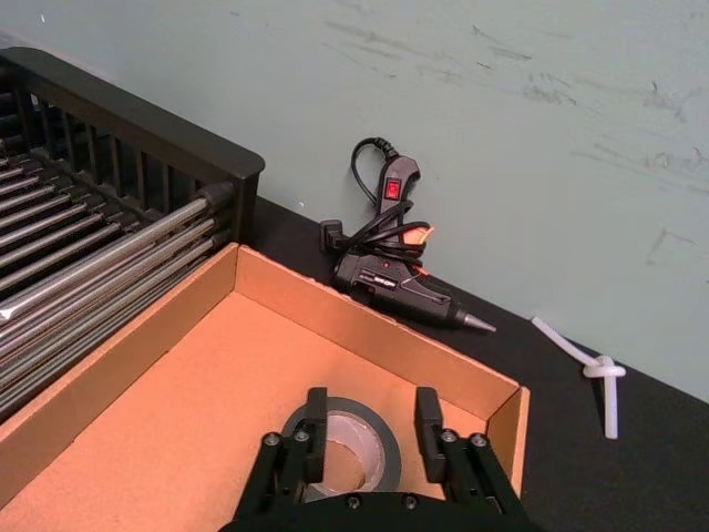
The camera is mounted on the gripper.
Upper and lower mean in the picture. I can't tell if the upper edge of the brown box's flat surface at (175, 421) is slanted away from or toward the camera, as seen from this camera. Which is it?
Away.
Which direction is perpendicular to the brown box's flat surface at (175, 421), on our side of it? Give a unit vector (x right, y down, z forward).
x=0.24, y=-0.75, z=-0.62
